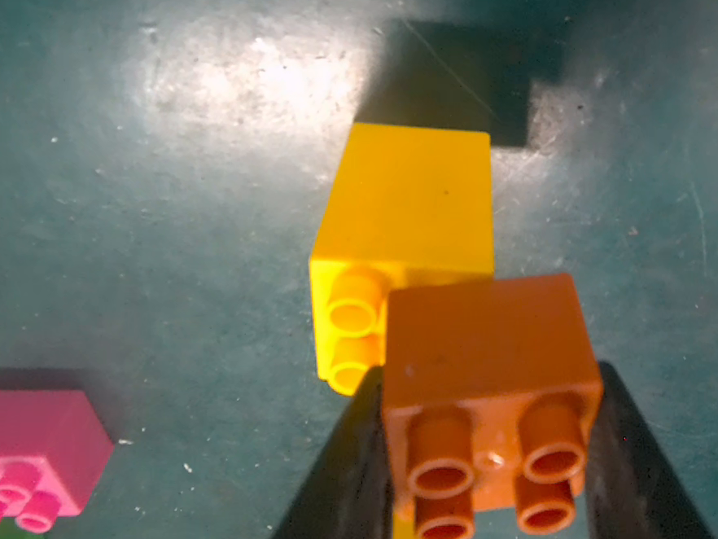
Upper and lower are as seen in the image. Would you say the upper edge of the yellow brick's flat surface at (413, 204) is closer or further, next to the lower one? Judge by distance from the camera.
further
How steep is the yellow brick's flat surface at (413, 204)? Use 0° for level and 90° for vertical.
88 degrees
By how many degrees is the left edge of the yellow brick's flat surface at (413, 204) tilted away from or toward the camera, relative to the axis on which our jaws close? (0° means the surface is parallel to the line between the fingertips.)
7 degrees toward
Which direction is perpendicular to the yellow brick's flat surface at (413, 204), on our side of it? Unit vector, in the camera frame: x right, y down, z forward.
(-0.01, -0.65, -0.76)
